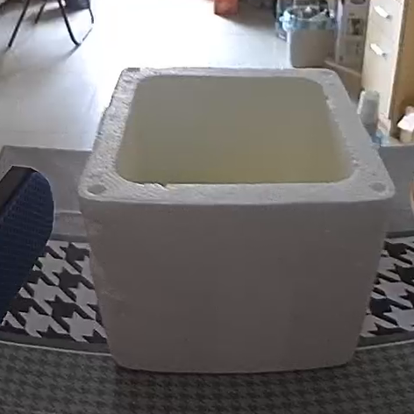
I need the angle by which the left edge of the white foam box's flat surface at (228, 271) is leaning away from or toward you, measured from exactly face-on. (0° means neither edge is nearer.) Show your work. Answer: Normal (right, down, forward): (0.00, 0.62, -0.79)
Result: 3 degrees toward
